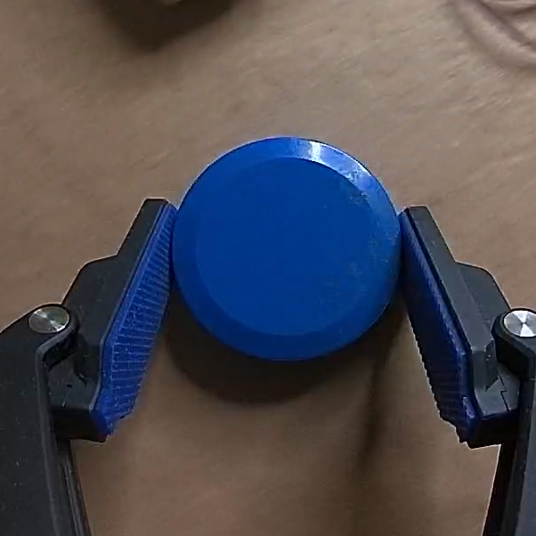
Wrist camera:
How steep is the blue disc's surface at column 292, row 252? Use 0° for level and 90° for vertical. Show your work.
Normal (right, down, forward): (-0.01, -0.06, -1.00)
Up: (-0.01, -0.09, -1.00)
Result: 2 deg

